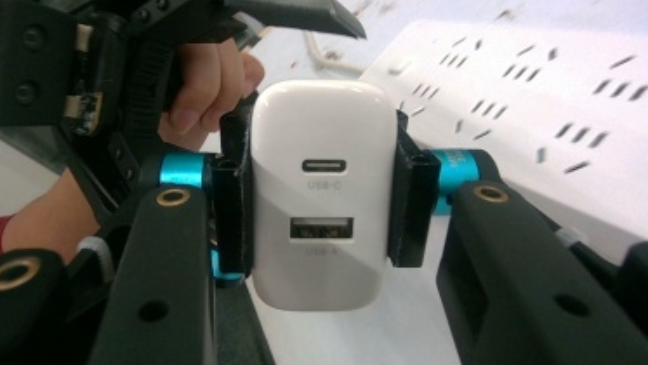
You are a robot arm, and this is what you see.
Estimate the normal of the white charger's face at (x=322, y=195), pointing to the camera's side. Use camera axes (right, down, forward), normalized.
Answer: [0.09, 0.24, -0.97]
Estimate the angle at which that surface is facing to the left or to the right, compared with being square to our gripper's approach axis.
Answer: 2° to the left.
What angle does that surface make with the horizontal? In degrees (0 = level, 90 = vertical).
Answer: 63°.
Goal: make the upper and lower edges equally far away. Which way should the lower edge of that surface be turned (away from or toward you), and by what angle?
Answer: Turn it 16° toward me.
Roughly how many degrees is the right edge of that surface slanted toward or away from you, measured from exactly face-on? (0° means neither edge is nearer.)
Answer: 5° away from me.
